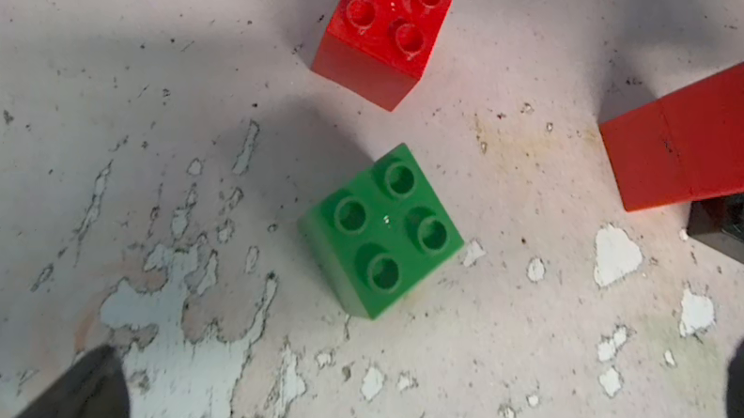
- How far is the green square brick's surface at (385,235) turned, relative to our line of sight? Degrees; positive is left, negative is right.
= -8
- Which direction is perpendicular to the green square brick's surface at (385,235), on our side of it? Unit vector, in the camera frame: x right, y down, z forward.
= [0.11, -0.09, -0.99]
